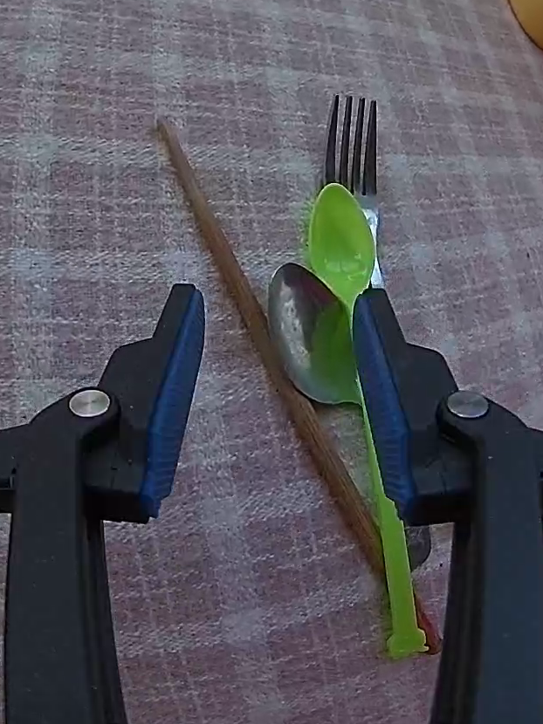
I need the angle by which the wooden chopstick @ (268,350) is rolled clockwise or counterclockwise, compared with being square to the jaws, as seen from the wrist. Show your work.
Ends: upper (160,119); lower (388,572)
Axis, lower to upper (right, down, forward): x=-0.44, y=-0.90, z=-0.05
Fingers: x=0.00, y=-0.59, z=0.81
Result: 31° counterclockwise
